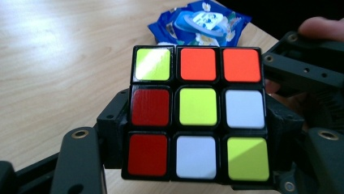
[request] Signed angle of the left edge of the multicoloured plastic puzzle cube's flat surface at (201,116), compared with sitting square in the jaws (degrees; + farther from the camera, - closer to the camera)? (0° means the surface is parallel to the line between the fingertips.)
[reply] 4
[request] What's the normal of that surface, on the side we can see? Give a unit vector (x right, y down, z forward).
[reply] (-0.07, -0.24, -0.97)
